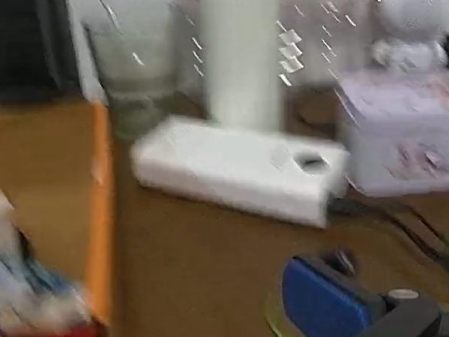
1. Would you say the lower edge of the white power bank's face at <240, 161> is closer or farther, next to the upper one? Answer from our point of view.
Closer
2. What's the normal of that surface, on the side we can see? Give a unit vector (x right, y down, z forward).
(-0.08, -0.82, -0.56)
